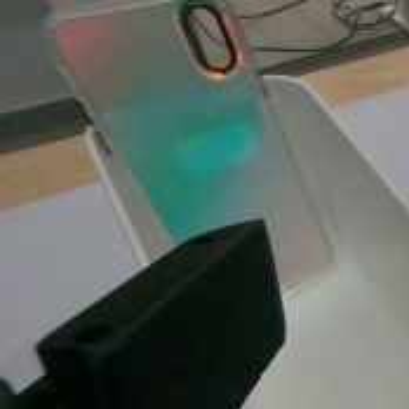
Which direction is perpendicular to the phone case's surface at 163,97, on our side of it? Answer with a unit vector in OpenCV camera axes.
[0.33, 0.26, -0.91]
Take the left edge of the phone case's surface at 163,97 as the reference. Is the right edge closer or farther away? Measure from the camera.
farther away
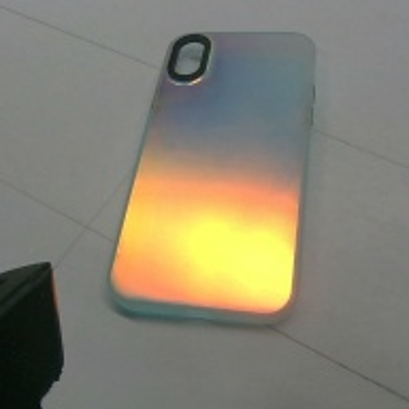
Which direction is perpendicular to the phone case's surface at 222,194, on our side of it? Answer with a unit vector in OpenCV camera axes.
[-0.12, -0.52, -0.84]
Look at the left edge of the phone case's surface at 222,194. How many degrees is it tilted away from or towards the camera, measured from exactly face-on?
away by 6 degrees
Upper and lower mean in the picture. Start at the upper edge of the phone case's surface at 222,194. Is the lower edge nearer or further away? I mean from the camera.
nearer
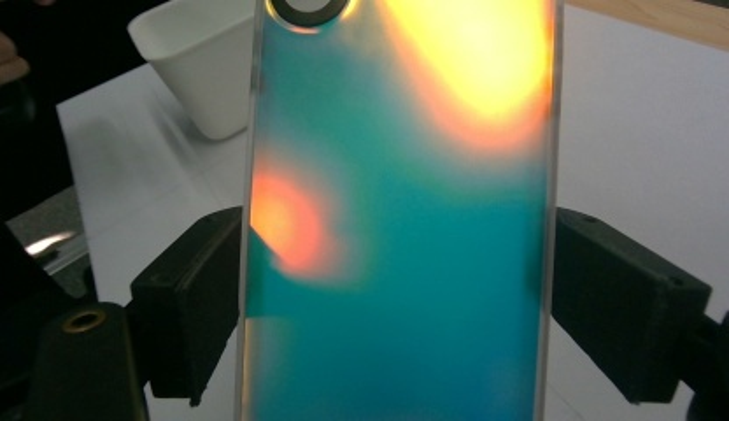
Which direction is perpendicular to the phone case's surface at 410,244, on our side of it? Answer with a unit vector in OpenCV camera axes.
[-0.03, 0.05, -1.00]
